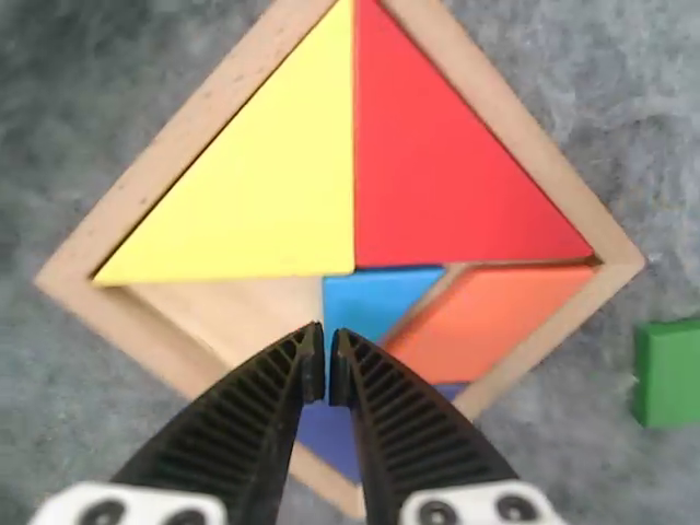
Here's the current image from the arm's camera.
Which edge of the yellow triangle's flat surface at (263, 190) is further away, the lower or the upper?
lower

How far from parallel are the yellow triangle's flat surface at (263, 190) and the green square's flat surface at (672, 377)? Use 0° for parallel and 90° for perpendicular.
1°

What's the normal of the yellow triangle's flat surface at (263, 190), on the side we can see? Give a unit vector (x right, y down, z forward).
[0.09, 0.29, -0.95]

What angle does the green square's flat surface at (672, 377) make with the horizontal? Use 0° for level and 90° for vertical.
1°

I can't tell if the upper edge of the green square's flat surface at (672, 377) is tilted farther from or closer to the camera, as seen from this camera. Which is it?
closer

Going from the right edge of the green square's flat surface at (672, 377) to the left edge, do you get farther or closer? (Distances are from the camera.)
closer

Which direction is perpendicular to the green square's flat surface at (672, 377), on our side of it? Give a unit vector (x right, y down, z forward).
[0.10, 0.29, -0.95]

